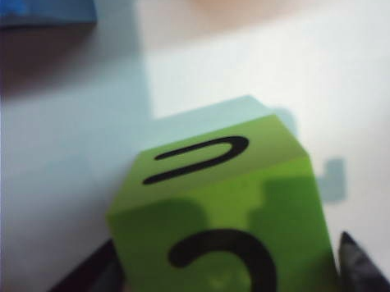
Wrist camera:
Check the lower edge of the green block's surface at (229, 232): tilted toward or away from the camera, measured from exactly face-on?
Away from the camera
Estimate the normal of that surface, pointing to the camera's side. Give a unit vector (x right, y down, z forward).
(-0.07, 0.27, -0.96)
